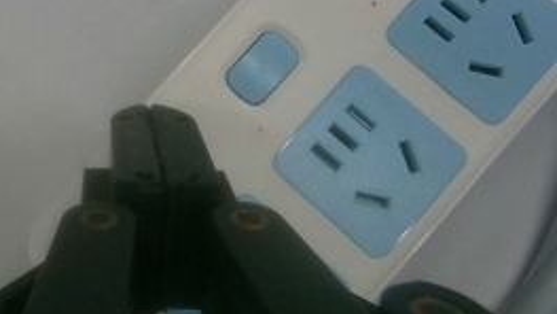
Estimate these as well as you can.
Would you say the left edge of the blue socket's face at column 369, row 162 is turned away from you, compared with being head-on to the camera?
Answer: No.
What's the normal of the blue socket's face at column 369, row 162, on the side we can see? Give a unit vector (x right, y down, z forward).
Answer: [0.31, -0.03, -0.95]
